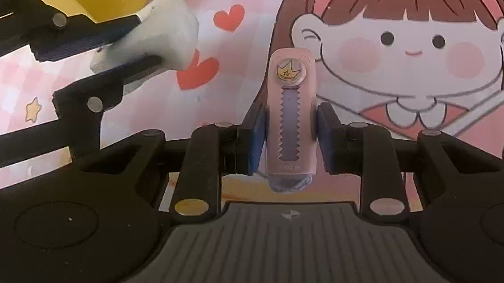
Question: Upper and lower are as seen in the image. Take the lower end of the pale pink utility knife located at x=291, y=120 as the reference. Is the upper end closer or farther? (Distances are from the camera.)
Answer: farther

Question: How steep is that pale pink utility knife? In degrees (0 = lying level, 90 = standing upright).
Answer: 1 deg

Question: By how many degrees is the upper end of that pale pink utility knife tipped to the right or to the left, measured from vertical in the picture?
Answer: 1 deg right

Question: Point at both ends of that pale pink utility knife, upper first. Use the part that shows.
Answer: x=291, y=47 and x=290, y=192

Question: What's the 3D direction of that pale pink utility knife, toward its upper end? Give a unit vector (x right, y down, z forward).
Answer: [0.06, -0.97, 0.23]

